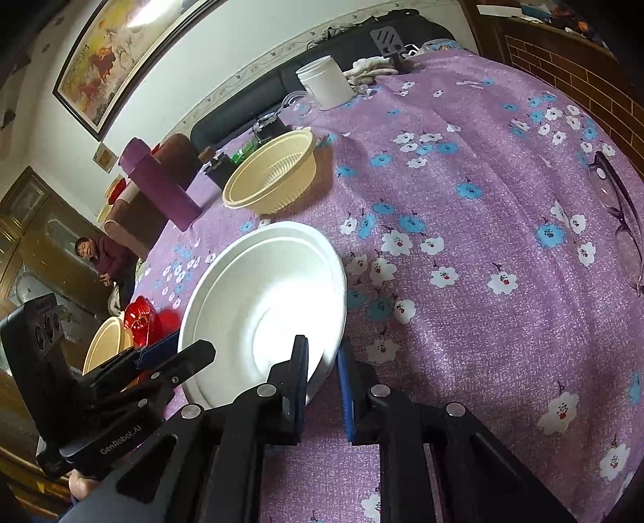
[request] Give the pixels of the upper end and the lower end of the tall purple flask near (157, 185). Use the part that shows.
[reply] (124, 146) and (193, 223)
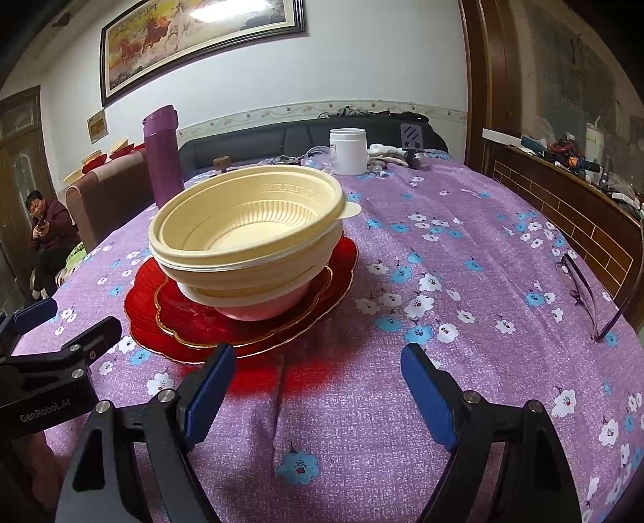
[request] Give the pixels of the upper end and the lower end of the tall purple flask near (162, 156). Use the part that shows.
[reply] (158, 107) and (170, 204)
